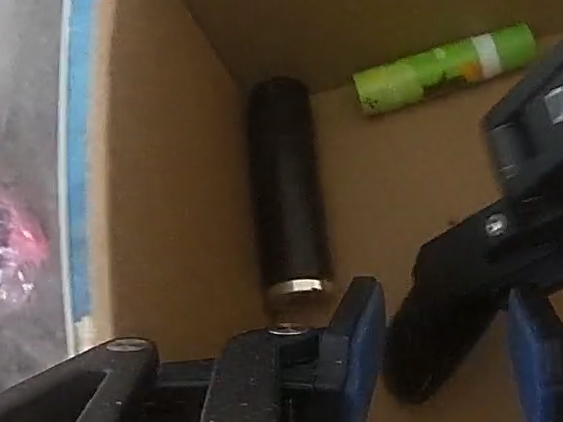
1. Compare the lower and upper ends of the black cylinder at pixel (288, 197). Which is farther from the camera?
The upper end
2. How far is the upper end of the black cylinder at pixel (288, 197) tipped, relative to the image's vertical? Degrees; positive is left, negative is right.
7
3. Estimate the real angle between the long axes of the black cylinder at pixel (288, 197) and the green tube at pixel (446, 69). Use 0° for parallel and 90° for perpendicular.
83°
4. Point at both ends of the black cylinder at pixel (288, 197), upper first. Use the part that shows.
(275, 77) and (304, 317)
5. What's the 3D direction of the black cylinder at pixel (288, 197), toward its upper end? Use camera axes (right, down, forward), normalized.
x=-0.10, y=-0.89, z=0.44
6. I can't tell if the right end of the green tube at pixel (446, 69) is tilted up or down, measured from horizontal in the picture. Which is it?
Up
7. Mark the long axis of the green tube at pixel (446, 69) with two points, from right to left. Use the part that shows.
(536, 39) and (355, 99)
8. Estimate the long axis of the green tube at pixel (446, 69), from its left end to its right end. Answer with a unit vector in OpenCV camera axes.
x=0.94, y=-0.32, z=-0.14
